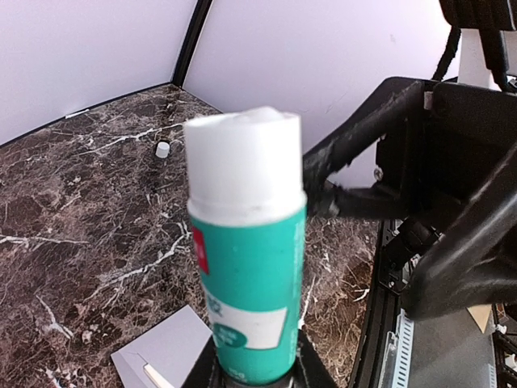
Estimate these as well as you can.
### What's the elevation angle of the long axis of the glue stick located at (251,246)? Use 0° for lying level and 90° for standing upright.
56 deg

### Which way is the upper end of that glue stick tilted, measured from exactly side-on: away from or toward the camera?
toward the camera

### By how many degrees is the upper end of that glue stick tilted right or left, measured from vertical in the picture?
5 deg left

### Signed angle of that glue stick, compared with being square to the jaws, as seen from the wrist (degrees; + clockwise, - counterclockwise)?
-3

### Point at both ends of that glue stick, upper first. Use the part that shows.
(240,108) and (263,384)

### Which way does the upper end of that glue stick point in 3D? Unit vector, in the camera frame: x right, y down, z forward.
[-0.06, -0.94, -0.34]

